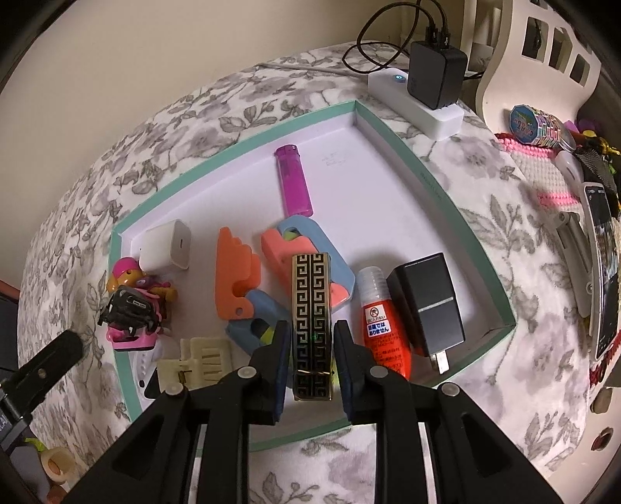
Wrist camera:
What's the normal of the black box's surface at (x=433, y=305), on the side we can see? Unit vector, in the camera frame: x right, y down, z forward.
x=-0.17, y=-0.26, z=-0.95
